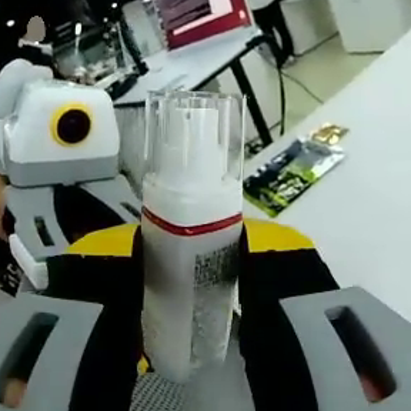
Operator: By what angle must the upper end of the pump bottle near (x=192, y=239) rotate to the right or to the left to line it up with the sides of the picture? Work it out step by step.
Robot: Ends: upper (x=199, y=92); lower (x=182, y=382)
Result: Turn it 3° to the left.
